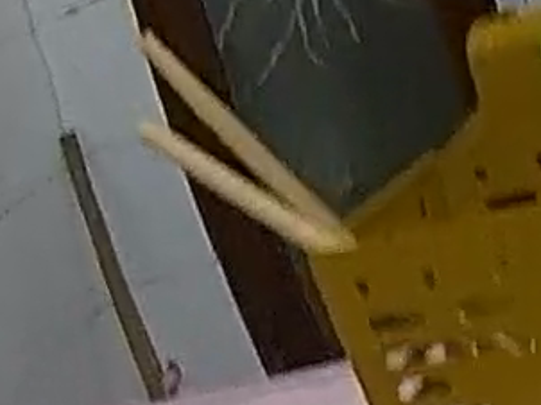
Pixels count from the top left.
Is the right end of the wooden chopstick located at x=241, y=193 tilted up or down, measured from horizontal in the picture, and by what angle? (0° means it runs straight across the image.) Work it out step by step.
Ends: right x=346, y=259; left x=139, y=127
Result: 32° down
